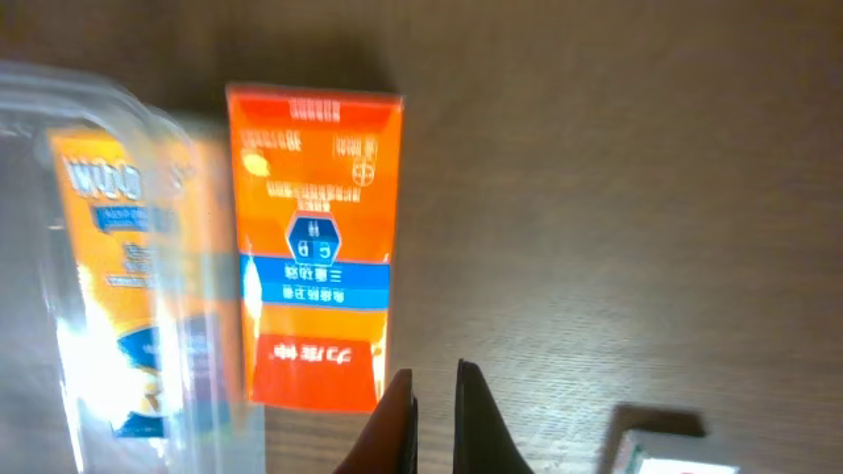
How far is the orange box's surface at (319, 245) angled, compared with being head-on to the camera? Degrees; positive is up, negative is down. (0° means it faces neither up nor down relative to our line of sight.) -17
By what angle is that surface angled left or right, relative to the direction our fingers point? 0°
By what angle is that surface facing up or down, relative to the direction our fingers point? up by 9°
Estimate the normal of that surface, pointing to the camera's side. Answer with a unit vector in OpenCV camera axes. (0.00, 0.27, -0.96)
